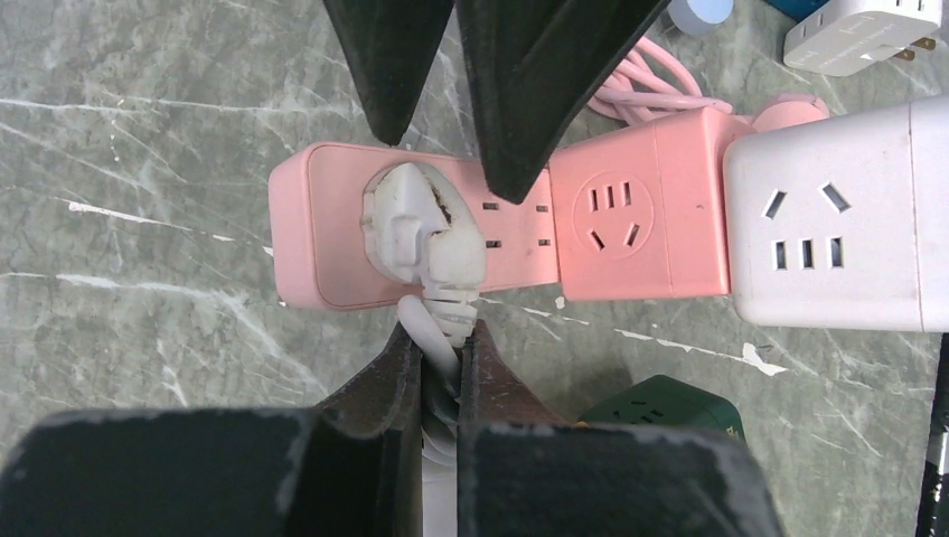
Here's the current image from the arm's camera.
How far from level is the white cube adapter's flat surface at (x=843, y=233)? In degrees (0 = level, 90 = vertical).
55 degrees
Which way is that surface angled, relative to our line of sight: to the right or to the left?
To the left
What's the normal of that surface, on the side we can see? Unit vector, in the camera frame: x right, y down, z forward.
x=-0.74, y=0.09, z=-0.66
